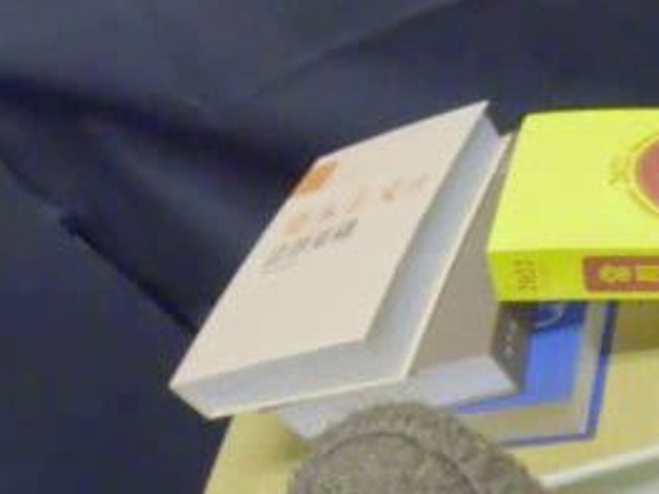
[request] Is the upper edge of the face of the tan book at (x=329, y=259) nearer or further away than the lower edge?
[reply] Further away
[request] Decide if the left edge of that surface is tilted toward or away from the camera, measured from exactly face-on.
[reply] Away
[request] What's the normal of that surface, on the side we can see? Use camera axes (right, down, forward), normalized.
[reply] x=-0.56, y=-0.72, z=-0.41
